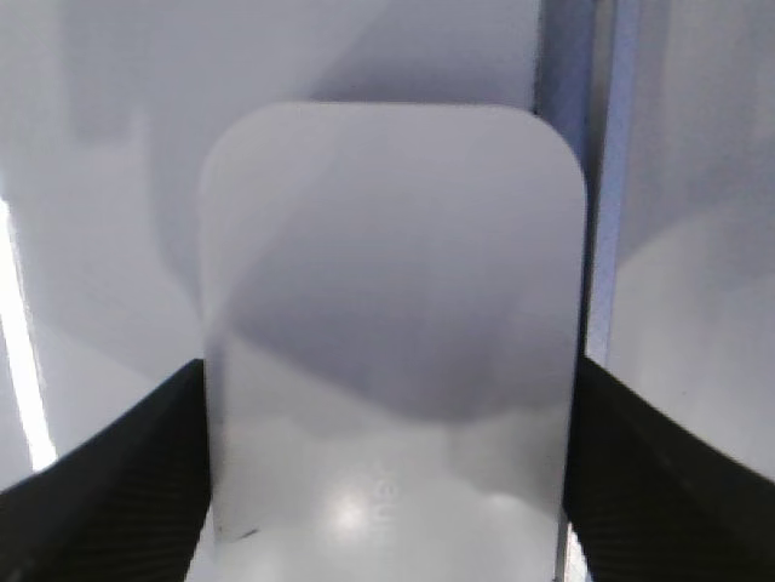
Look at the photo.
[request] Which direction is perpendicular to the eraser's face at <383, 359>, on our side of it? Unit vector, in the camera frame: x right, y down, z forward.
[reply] [0.05, 0.23, -0.97]
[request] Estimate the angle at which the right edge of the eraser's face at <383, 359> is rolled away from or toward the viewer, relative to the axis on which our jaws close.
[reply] away by 1°
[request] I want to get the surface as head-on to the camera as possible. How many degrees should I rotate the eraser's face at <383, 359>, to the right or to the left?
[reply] turn it left by 2°
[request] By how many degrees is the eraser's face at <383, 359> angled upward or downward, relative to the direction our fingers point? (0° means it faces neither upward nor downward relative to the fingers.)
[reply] up by 13°
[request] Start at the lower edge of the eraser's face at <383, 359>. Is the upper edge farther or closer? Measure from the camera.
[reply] closer
